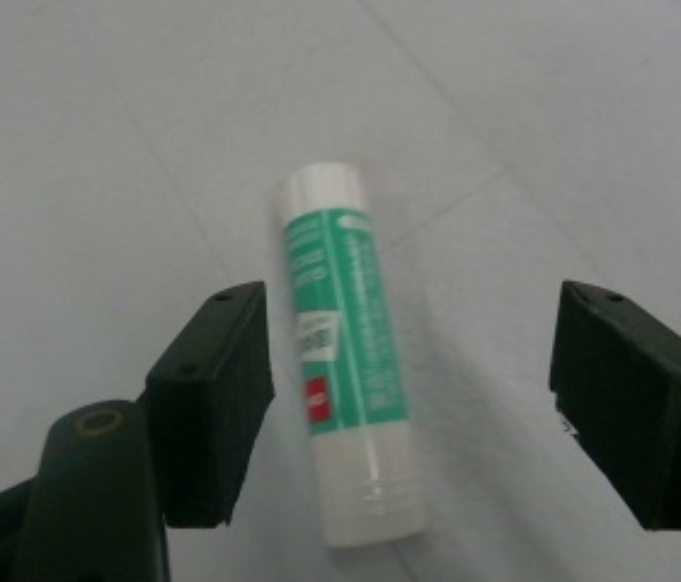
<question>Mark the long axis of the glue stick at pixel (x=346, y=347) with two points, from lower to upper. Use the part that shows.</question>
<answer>(x=374, y=542) and (x=320, y=163)</answer>
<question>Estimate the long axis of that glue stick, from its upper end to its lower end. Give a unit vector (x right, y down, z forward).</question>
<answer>x=0.14, y=0.96, z=-0.24</answer>
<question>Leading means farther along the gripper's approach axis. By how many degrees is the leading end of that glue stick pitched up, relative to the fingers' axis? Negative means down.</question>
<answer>59</answer>
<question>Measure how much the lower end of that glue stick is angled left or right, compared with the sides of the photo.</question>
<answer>8 deg right.</answer>
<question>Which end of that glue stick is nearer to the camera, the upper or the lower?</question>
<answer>Lower.</answer>
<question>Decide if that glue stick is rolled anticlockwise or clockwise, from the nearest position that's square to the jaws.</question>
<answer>Anticlockwise.</answer>
